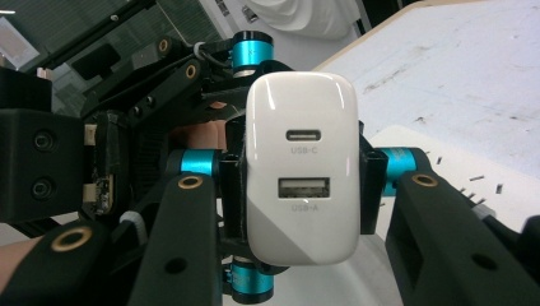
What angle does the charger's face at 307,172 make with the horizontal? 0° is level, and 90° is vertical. 64°
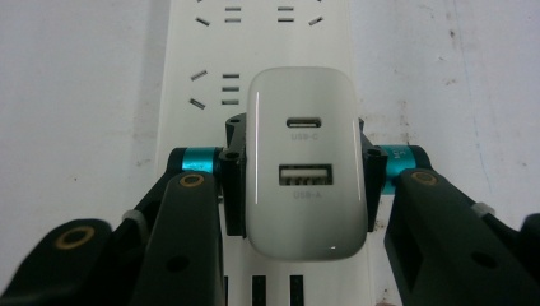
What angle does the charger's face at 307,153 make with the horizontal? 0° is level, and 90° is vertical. 3°
